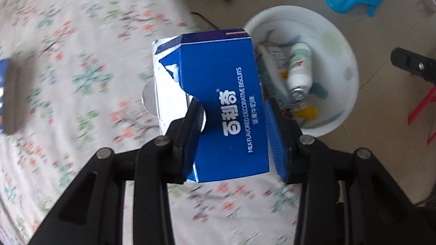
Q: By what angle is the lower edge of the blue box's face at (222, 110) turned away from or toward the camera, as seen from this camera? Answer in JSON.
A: {"direction": "away", "degrees": 6}
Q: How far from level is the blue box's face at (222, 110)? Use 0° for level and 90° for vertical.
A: 16 deg
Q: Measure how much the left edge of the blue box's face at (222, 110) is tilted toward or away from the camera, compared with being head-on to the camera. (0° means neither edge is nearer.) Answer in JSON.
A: {"direction": "toward", "degrees": 3}
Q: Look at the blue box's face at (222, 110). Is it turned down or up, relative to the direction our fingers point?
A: up
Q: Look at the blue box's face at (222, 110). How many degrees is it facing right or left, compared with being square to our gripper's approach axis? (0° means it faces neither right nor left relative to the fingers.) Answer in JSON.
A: {"direction": "right", "degrees": 6}
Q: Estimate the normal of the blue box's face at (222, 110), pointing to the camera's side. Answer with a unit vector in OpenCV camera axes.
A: (0.03, 0.17, -0.98)
